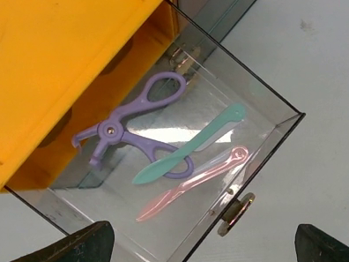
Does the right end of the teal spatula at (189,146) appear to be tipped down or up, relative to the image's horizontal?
Up.
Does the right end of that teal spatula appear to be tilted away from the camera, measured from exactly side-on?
Yes.
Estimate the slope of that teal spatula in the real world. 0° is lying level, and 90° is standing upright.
5°.
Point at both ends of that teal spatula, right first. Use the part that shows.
(243,105) and (136,187)
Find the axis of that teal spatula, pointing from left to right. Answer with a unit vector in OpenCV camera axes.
x=0.79, y=-0.59, z=0.13
